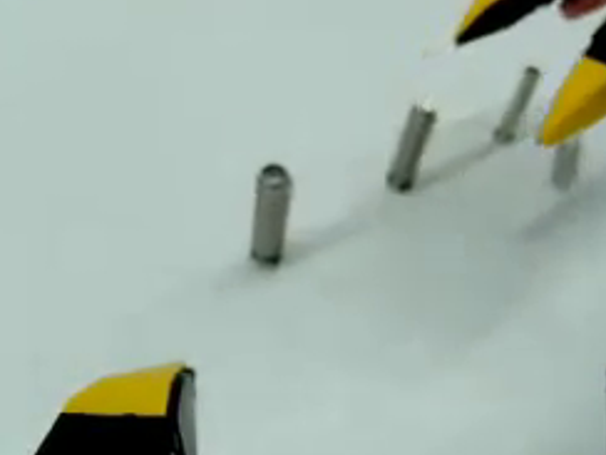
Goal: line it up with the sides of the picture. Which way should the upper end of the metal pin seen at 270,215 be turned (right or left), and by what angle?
Turn it left by 5 deg
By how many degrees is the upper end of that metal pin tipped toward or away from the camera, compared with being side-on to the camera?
Toward by 49 deg
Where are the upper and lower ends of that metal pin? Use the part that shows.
275,166 and 266,263
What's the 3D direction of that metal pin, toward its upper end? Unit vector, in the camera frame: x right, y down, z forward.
(0.11, -0.65, -0.76)
